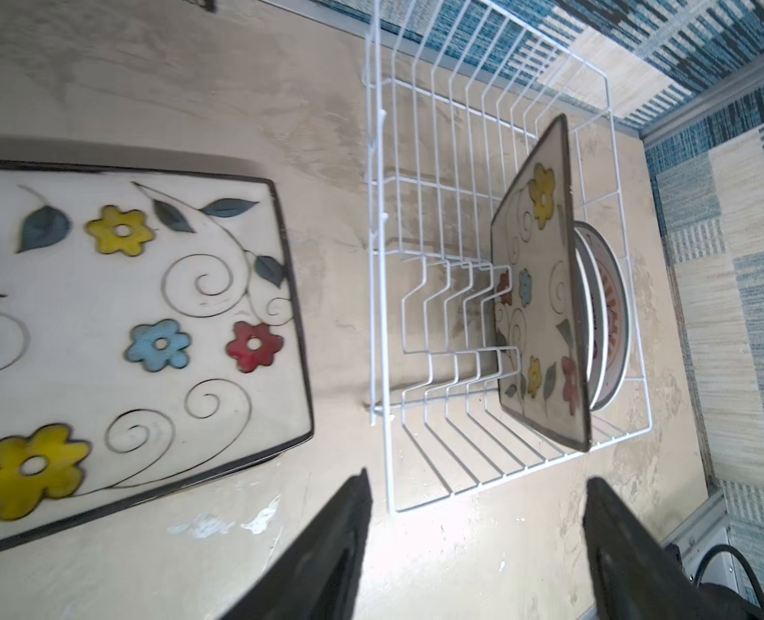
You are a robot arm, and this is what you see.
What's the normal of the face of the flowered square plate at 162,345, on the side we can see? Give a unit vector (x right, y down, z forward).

[0.31, -0.14, -0.94]

